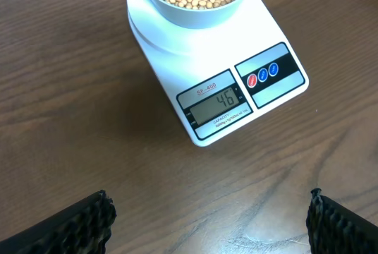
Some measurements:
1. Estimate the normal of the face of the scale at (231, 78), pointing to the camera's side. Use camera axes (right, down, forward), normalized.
[0.02, -0.09, -1.00]
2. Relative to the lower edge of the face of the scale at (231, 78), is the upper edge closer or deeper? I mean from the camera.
Deeper
